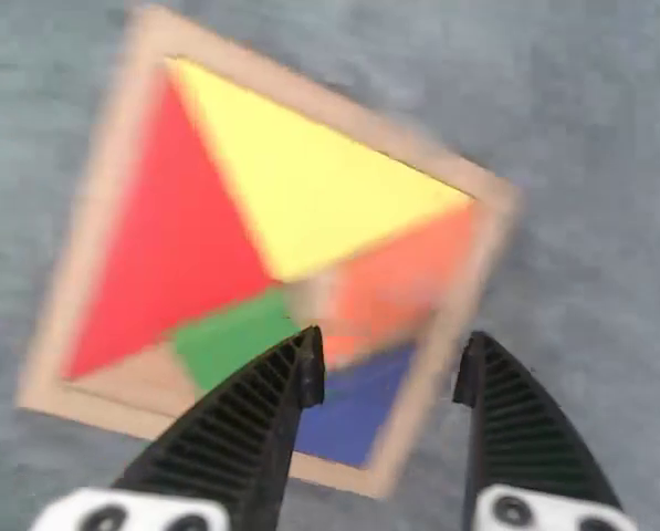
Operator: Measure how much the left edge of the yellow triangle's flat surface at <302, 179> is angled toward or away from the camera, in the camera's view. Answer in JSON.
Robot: {"direction": "toward", "degrees": 7}
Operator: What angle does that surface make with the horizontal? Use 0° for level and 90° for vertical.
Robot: 4°.
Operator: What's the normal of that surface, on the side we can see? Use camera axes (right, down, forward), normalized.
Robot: [0.18, 0.26, -0.95]
